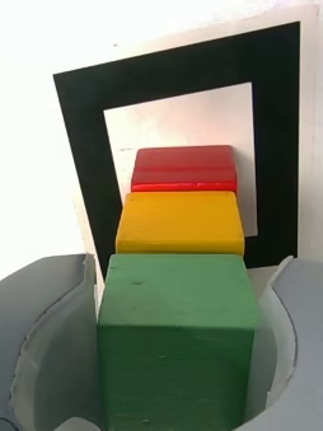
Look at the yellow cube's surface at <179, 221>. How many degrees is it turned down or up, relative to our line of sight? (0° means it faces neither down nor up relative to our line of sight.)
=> up by 66°
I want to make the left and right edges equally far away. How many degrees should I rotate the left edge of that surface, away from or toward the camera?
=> 0°
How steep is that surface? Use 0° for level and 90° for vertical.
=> 87°
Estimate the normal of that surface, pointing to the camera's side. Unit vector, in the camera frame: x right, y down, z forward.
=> x=-0.01, y=-0.92, z=-0.39
